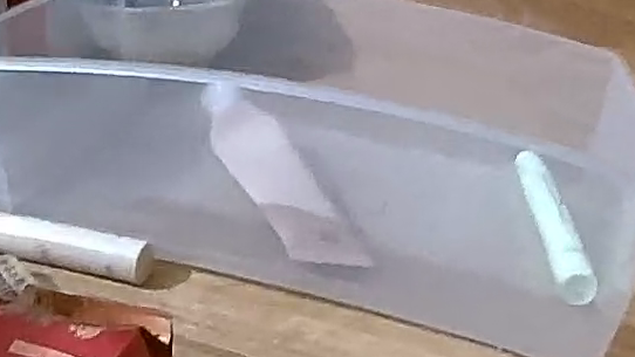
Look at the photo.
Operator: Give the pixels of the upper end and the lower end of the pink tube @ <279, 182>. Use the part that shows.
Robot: <209, 85> and <346, 282>
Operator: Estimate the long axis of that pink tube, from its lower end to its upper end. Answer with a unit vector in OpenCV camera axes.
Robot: (-0.52, -0.81, -0.28)
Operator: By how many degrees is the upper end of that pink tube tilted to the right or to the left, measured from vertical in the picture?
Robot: Left by 35°.
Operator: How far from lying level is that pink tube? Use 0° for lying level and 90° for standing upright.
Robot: 53°.
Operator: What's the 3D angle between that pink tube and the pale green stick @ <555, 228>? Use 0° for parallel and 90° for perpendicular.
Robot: 2°.
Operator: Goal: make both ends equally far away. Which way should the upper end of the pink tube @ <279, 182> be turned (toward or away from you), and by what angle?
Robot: Turn it away from me by 15°.
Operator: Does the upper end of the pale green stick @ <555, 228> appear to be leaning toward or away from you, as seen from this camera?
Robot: Toward.
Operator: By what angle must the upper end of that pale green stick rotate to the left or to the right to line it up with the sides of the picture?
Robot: Turn it right by 21°.
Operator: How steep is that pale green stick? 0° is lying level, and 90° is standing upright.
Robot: 55°.
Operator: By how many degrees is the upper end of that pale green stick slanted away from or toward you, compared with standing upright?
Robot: Toward by 10°.
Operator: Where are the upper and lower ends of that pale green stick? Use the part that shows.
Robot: <522, 151> and <583, 306>
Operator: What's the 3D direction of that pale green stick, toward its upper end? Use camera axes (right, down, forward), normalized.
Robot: (-0.49, -0.82, -0.29)
